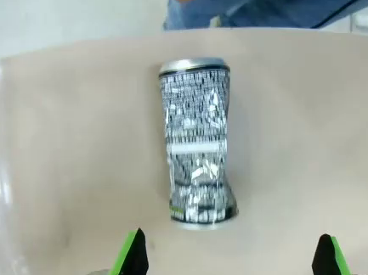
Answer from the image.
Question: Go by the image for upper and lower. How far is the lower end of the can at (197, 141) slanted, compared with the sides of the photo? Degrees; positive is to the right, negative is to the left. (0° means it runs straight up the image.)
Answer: 4

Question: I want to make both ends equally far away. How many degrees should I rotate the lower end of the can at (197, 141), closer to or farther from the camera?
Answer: turn it closer to the camera by 6 degrees

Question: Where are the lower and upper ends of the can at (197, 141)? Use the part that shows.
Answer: (204, 224) and (191, 58)

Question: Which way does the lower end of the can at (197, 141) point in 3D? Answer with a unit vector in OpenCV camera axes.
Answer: (0.08, 0.99, 0.09)

